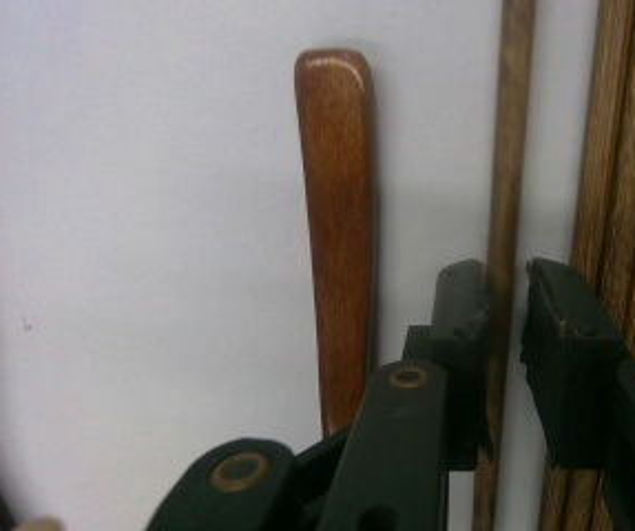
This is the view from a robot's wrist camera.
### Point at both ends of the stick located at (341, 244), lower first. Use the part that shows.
(345, 432) and (337, 50)

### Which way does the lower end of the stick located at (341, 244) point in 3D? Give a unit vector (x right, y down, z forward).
x=0.03, y=0.98, z=0.20

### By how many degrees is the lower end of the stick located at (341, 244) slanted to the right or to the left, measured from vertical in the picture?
to the right by 1 degree

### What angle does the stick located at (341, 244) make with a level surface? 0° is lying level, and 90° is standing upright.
1 degree

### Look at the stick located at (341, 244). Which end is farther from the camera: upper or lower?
the lower end

